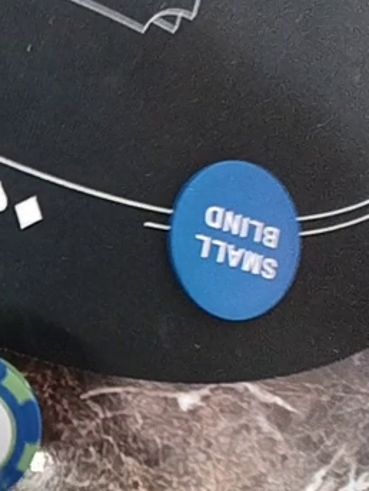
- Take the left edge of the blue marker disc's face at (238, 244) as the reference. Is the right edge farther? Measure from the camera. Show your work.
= Normal (right, down, forward): x=0.43, y=0.00, z=-0.90
Result: yes
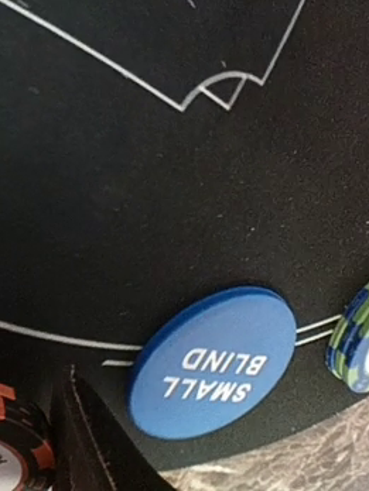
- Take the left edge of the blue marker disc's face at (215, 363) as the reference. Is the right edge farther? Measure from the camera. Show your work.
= Normal (right, down, forward): x=0.43, y=0.44, z=-0.79
Result: yes
